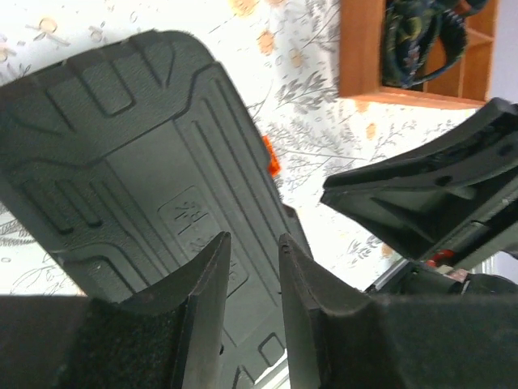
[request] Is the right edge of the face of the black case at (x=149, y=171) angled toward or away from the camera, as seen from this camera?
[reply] away
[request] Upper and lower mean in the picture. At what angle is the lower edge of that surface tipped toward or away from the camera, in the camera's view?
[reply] away by 4 degrees
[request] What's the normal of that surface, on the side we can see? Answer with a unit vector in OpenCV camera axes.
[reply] [0.57, 0.12, -0.81]
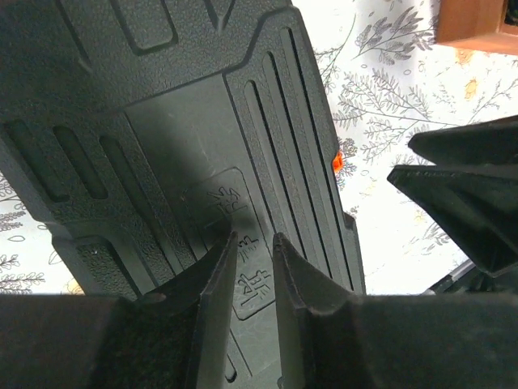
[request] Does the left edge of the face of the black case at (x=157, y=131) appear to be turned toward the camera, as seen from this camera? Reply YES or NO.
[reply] YES
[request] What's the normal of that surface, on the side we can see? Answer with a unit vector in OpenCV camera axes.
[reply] [0.43, 0.26, -0.86]
